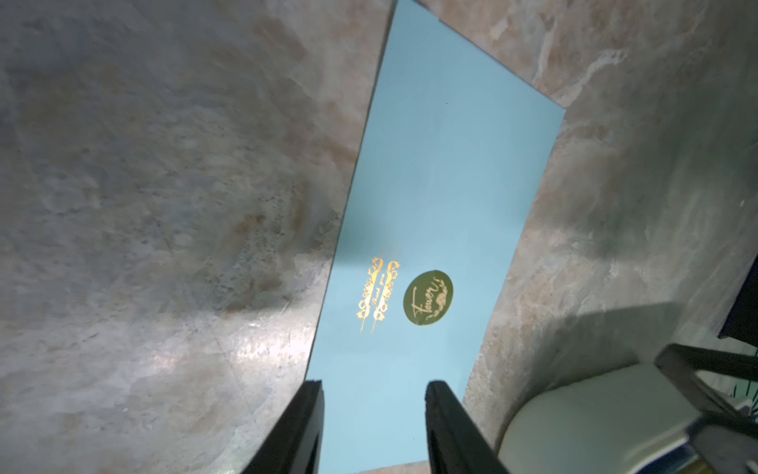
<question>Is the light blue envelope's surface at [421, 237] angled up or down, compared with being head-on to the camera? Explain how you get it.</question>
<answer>Normal (right, down, forward): [0.38, 0.27, -0.89]
Result: down</answer>
